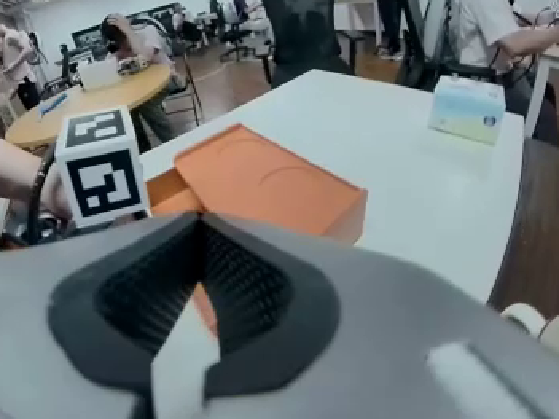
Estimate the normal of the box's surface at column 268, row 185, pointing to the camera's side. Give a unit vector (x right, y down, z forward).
[-0.11, -0.63, -0.77]

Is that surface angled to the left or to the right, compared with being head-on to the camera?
To the left.

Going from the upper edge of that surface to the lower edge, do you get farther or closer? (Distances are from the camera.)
Closer.

